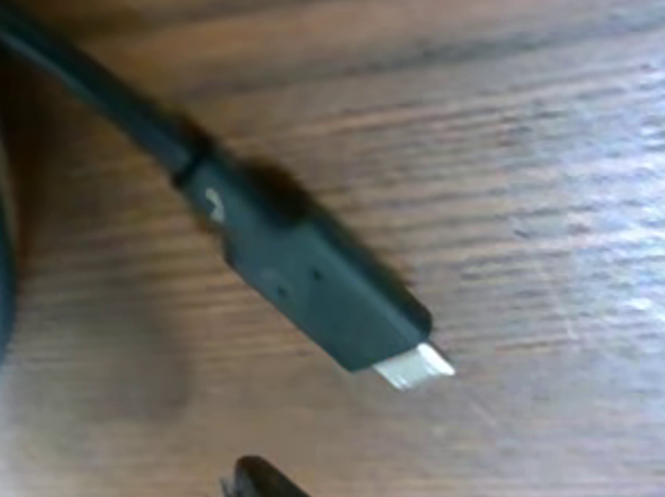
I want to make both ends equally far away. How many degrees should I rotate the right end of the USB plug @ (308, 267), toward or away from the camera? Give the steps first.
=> Ends: right (438, 385); left (191, 162)
Axis, left to right (right, down, forward): (0.66, 0.63, 0.41)
Result: Turn it toward the camera by 25 deg.
